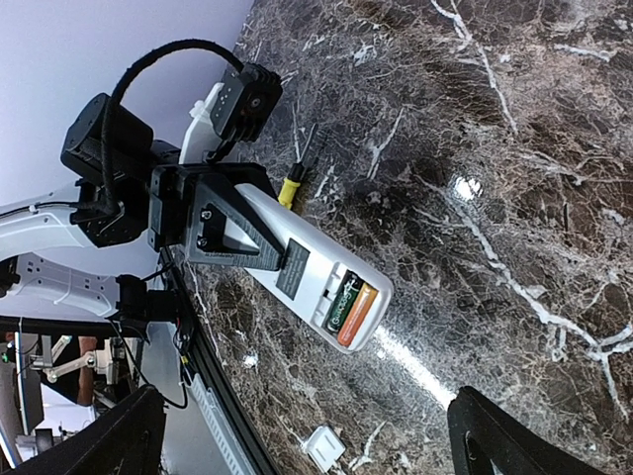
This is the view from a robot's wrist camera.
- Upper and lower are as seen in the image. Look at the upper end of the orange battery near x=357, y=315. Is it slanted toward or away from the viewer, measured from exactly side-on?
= Toward
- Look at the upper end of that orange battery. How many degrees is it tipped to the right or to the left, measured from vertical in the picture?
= 26 deg right
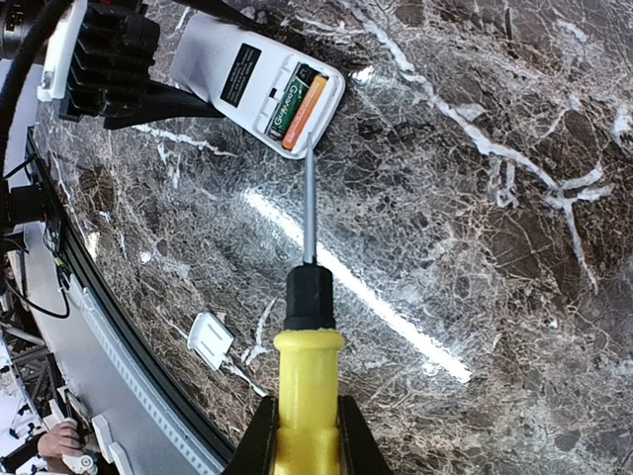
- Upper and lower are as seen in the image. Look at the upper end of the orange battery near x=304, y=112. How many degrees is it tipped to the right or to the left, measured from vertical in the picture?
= 27 deg right
